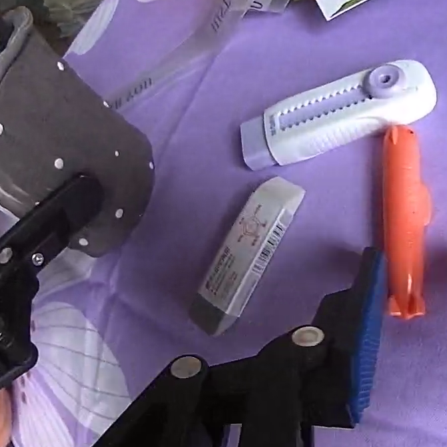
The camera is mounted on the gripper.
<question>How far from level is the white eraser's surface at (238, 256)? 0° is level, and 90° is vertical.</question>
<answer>2 deg</answer>
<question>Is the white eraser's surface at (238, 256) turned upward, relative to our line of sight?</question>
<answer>Yes</answer>
